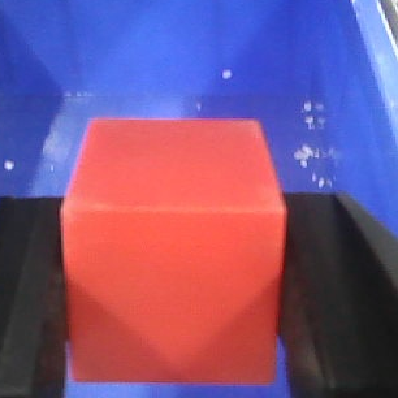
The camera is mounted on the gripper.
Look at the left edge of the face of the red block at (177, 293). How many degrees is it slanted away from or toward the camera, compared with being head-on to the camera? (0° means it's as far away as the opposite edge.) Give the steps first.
Normal (right, down, forward): (0.06, 0.56, -0.83)
Result: 2° toward.
